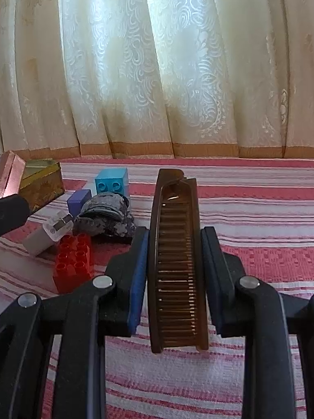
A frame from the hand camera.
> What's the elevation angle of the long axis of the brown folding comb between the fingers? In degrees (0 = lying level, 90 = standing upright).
28 degrees
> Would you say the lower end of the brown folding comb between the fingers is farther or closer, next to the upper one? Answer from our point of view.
Closer
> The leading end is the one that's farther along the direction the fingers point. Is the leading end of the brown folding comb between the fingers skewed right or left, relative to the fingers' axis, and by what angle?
Left by 1 degree
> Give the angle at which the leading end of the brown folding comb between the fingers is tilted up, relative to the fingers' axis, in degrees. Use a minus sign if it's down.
29
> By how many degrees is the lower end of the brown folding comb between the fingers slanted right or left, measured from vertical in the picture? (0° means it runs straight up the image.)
Right by 1 degree
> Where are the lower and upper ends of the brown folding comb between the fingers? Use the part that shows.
(x=176, y=353) and (x=173, y=168)
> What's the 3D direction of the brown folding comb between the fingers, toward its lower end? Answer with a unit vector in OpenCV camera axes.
(-0.03, 0.80, -0.60)
